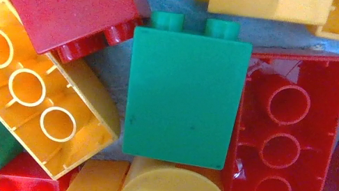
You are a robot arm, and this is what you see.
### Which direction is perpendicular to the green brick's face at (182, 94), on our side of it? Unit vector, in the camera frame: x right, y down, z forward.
x=-0.07, y=0.27, z=-0.96

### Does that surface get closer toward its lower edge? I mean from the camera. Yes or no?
No.

